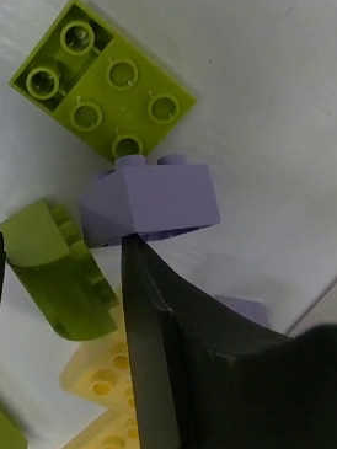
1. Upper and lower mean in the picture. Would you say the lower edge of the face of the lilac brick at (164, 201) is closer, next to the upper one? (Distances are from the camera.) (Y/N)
Y
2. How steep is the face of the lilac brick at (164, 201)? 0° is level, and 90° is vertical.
51°
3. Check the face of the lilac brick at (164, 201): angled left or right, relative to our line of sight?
Right
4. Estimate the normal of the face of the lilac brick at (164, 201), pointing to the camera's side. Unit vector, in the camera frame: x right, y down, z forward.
(0.64, -0.21, -0.74)
